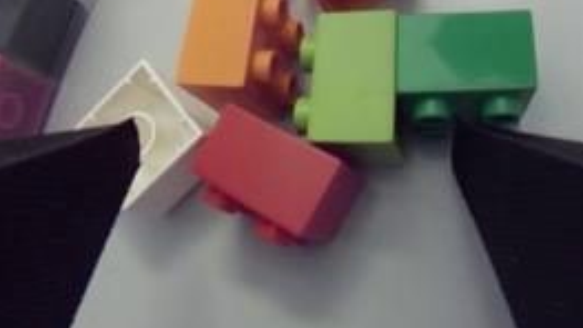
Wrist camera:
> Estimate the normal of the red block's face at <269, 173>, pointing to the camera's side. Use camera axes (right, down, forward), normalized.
(-0.28, -0.17, -0.94)
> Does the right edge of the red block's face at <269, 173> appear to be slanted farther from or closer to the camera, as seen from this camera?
Closer
